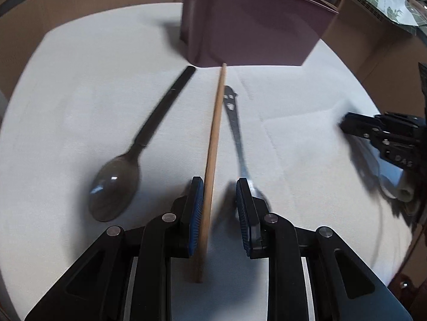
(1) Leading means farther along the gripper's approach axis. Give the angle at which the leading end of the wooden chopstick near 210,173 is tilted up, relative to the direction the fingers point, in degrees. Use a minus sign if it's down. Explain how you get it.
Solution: Ends: upper 223,63; lower 198,282
Axis, lower to upper (right, down, forward): [0.10, -0.91, 0.40]
Fingers: [0.01, -0.40, 0.92]
Result: 43
